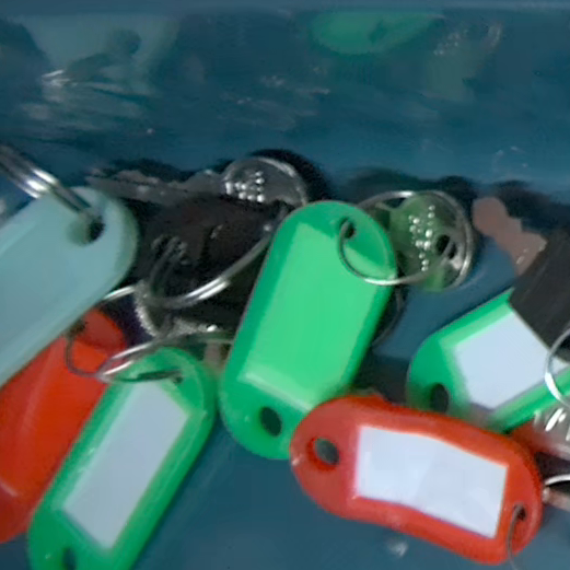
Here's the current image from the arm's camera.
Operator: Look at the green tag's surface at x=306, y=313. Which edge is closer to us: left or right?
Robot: the right edge
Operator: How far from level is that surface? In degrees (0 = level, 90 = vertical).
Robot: 8°
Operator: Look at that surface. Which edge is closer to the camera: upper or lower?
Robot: the upper edge
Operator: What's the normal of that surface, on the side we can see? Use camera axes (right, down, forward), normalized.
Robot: [-0.67, 0.13, -0.73]
